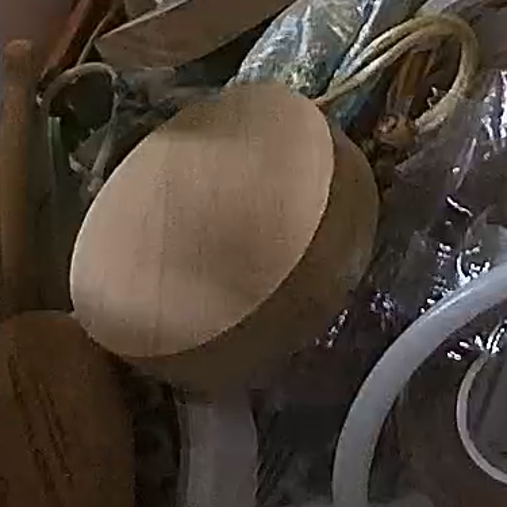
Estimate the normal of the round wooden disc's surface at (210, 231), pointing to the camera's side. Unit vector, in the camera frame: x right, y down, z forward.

(-0.57, -0.48, -0.67)

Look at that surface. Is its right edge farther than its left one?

No

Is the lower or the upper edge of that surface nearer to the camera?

Lower

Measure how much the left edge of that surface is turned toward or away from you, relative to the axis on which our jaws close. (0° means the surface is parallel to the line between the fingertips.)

Away by 33 degrees

